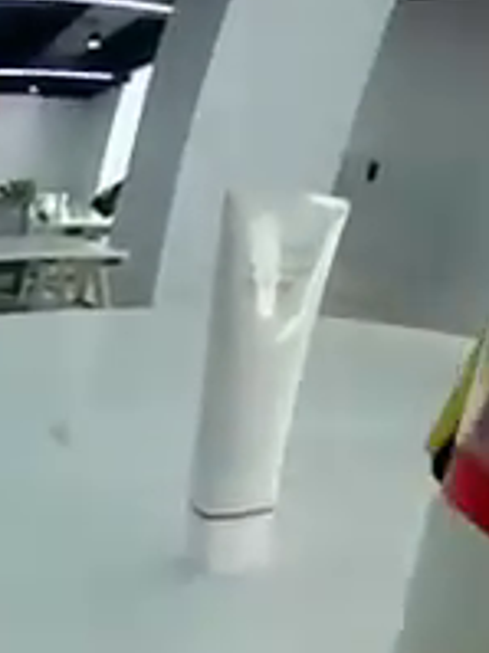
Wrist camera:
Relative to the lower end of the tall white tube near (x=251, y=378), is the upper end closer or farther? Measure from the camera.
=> closer
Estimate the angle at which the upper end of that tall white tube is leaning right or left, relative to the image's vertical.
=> 9 degrees right
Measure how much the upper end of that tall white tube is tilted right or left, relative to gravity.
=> 1 degree left
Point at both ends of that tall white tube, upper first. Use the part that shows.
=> (x=289, y=190) and (x=226, y=570)
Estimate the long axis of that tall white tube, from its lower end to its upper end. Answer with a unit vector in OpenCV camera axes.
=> (0.13, -0.98, -0.16)
